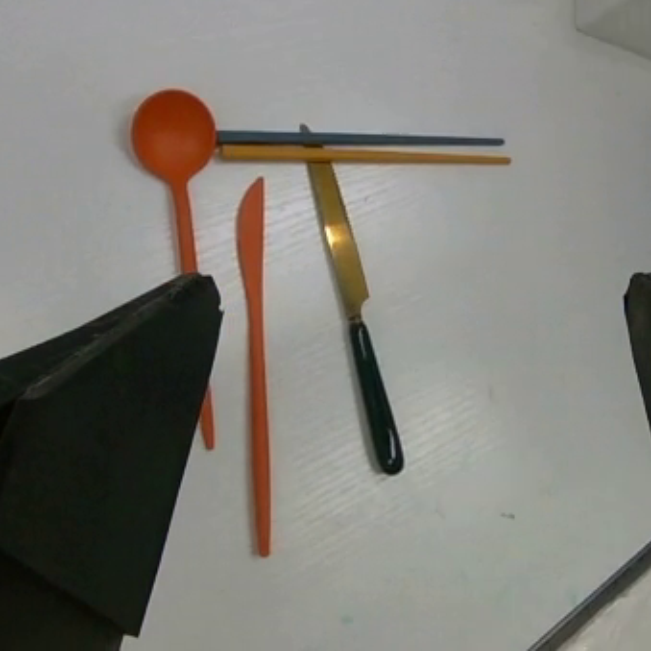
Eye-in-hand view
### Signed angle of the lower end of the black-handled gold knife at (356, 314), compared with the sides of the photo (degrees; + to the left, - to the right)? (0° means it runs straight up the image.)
-13

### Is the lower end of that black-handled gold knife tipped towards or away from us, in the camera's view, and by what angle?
Towards by 3°.

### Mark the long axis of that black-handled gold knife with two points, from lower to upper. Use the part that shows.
(392, 474) and (321, 161)

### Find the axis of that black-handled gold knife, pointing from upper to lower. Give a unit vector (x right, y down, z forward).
x=0.22, y=0.97, z=-0.04

